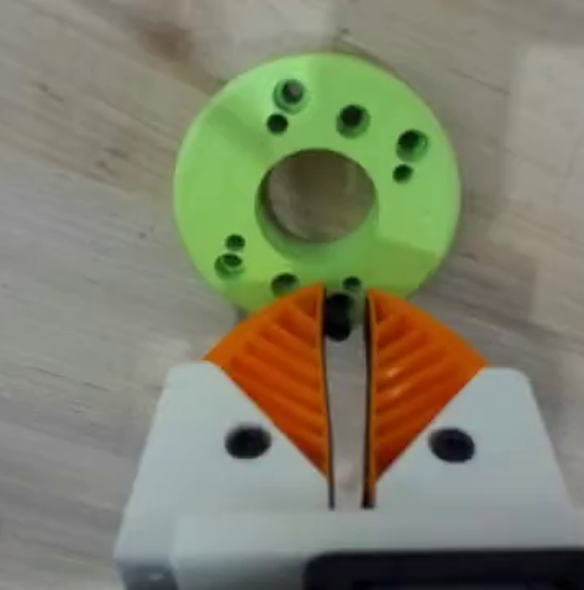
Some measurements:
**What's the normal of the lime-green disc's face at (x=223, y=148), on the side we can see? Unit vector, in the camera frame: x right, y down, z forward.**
x=-0.04, y=0.46, z=-0.89

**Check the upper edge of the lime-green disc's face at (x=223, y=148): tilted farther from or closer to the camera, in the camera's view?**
Closer to the camera

